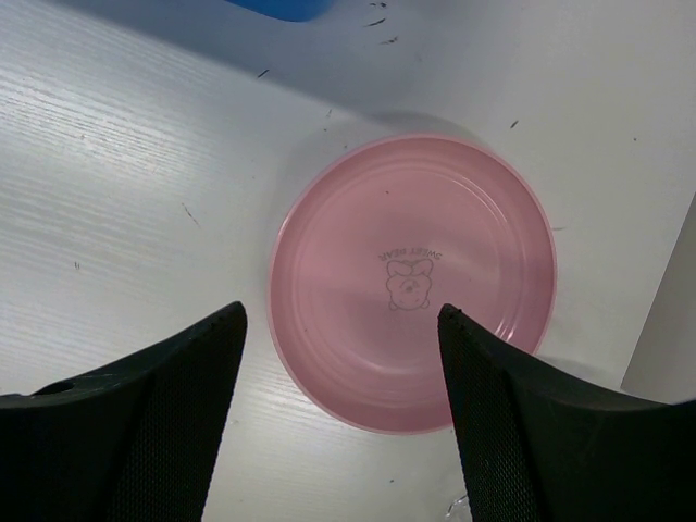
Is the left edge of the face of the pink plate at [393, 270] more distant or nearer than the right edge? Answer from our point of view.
Nearer
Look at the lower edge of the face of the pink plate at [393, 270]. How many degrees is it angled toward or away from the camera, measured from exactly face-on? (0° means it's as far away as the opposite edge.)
Away by 11 deg
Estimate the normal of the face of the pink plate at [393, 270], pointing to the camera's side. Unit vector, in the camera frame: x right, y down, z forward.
(0.20, 0.16, -0.97)
